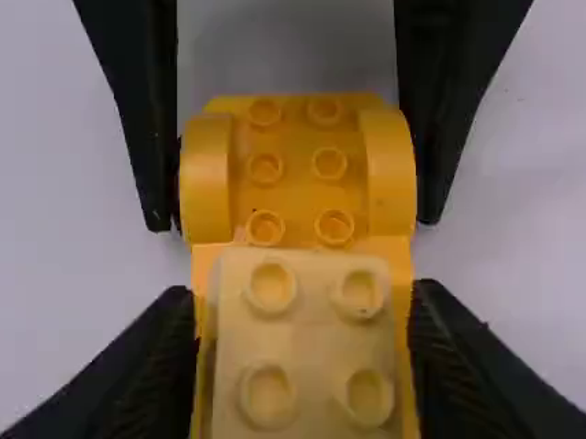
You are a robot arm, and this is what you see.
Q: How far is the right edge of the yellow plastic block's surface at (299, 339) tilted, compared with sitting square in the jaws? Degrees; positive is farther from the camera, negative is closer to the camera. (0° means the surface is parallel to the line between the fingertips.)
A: 3
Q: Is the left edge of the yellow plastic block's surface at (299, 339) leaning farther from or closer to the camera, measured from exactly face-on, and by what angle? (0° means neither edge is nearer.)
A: closer by 2 degrees
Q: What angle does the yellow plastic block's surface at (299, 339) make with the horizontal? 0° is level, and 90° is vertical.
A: 4 degrees
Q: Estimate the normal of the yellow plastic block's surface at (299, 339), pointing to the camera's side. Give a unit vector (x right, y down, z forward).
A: (0.03, -0.29, -0.96)
